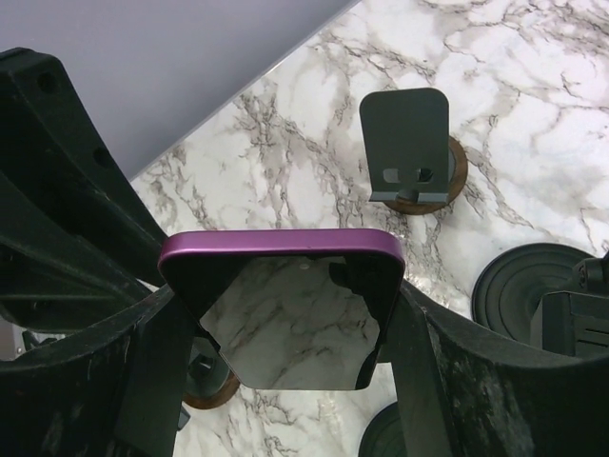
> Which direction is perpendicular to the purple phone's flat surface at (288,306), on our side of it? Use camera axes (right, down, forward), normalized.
[-0.02, 0.76, -0.65]
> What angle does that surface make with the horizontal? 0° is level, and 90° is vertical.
70°.
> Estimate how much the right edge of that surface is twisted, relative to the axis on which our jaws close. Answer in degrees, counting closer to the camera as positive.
1
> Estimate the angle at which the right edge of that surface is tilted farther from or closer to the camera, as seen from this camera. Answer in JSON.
{"direction": "closer", "degrees": 5}
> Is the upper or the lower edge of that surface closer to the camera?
The upper edge.
